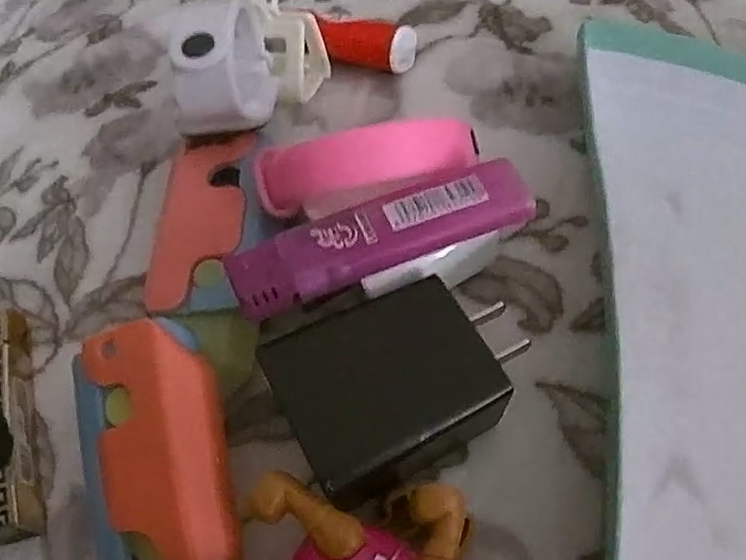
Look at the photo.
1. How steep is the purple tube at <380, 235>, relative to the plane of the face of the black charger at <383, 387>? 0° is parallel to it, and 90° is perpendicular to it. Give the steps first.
Ends: left <235, 297>; right <526, 180>
Axis, right to left (right, down, forward): x=-0.92, y=0.39, z=-0.11
Other normal: x=0.04, y=-0.54, z=-0.84
Result: 9 deg.
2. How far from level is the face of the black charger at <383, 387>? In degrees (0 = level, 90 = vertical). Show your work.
Normal (right, down, forward): x=0.04, y=-0.54, z=-0.84
Up: x=-0.09, y=-0.53, z=-0.84
Result: 7 deg.
